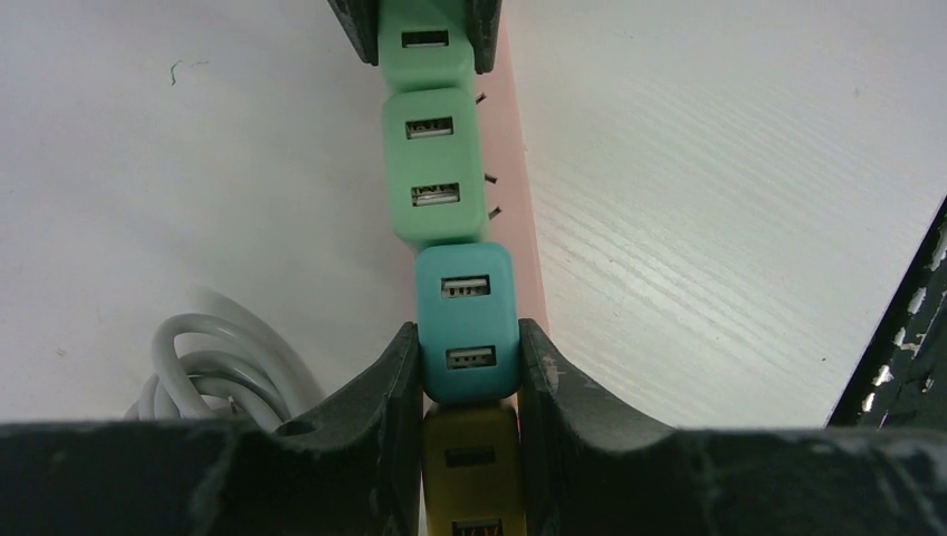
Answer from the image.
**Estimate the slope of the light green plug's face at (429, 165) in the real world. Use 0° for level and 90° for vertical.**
1 deg.

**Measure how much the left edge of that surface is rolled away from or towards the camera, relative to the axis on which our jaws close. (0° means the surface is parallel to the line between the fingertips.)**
0 deg.

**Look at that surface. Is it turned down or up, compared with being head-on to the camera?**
Up.

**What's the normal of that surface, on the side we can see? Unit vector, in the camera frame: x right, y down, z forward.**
(-0.02, -0.10, -1.00)

